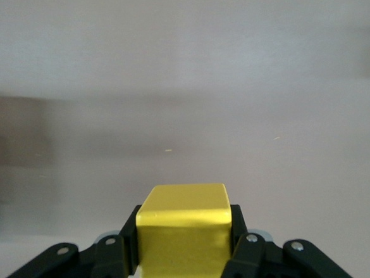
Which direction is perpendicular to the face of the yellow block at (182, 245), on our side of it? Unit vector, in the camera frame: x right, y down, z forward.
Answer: (-0.09, 0.11, -0.99)
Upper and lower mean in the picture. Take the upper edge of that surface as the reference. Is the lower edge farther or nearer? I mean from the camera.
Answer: farther
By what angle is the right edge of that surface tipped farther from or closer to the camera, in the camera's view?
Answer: 6 degrees closer
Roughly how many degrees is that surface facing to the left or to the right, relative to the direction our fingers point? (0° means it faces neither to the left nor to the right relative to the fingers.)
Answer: 1 degree left
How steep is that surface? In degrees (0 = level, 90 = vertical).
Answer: 9 degrees
